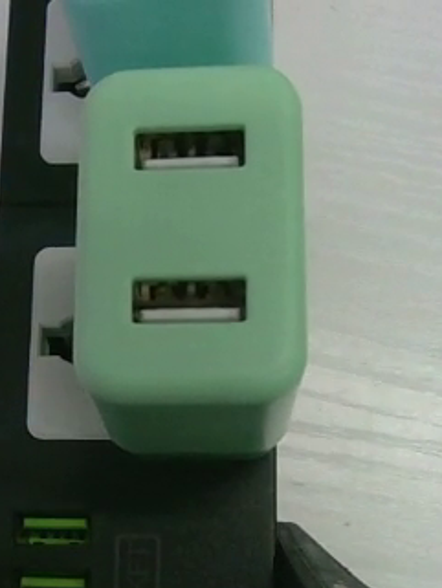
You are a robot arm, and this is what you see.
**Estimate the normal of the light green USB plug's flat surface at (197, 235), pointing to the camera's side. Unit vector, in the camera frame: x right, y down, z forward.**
[0.03, -0.35, -0.94]

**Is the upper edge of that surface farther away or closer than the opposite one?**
farther away

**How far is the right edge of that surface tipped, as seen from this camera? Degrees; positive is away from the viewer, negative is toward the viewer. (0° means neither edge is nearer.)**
0

